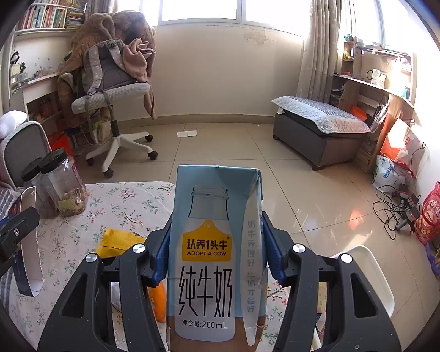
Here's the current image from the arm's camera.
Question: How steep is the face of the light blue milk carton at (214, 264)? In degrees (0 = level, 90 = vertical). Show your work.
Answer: Normal (right, down, forward): (0.08, -0.46, -0.89)
Up: (0.03, -0.81, -0.59)
Result: 27°

